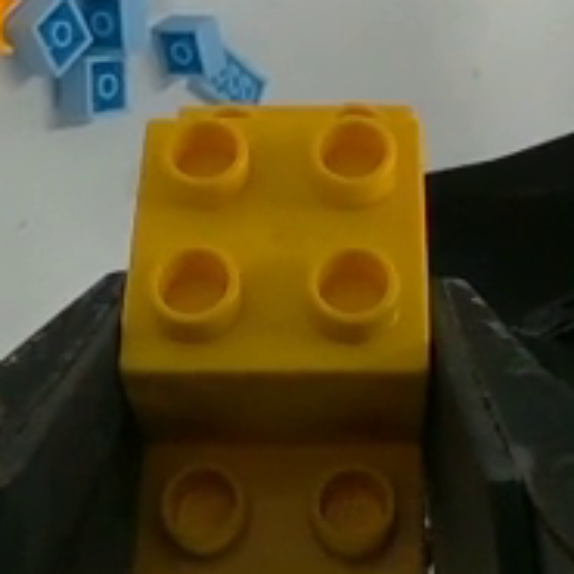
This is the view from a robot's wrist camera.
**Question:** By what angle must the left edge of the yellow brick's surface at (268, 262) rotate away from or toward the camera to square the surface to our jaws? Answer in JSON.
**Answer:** {"turn": "away", "degrees": 2}

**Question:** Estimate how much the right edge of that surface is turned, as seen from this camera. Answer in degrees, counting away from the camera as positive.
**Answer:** -2

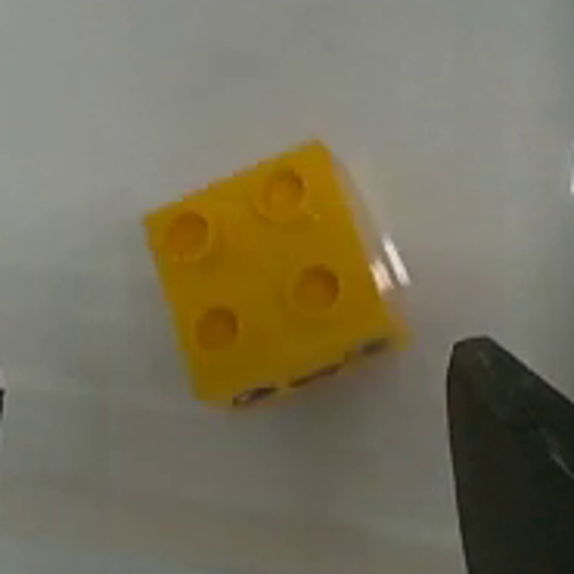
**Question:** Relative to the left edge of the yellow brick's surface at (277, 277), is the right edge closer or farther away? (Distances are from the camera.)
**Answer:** closer

